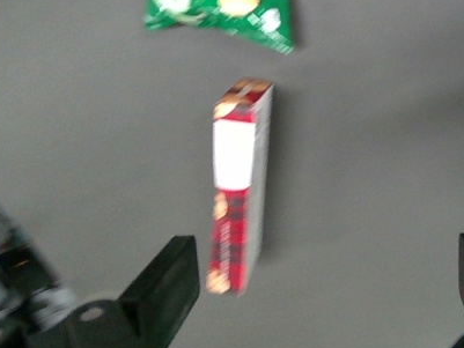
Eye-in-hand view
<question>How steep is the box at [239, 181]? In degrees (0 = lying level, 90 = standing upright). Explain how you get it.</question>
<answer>Ends: upper [245, 78]; lower [233, 293]
Axis, lower to upper (right, down, forward): [0.03, -0.88, -0.47]
Up: [-0.32, 0.45, -0.83]
Result: 1 deg</answer>
